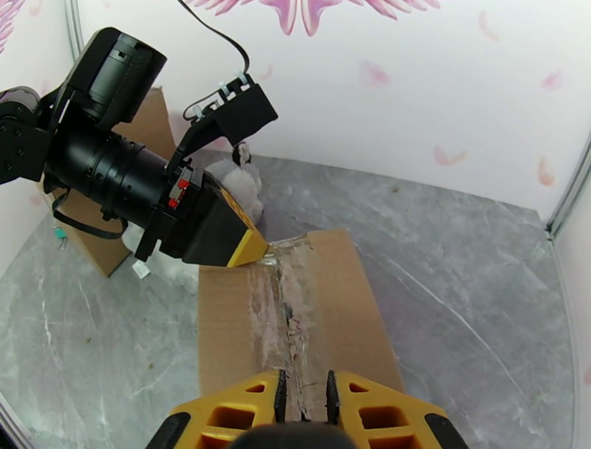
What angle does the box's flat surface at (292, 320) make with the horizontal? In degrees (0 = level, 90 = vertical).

2 degrees.

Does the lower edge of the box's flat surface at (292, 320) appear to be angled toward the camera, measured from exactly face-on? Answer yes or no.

Yes.

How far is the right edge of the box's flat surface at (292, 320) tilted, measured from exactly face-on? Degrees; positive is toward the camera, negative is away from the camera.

4

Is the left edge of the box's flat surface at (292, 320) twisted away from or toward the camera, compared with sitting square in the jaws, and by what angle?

Away from the camera by 1 degree.

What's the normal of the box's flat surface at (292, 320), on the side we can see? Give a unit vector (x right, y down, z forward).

x=-0.05, y=-0.73, z=-0.68

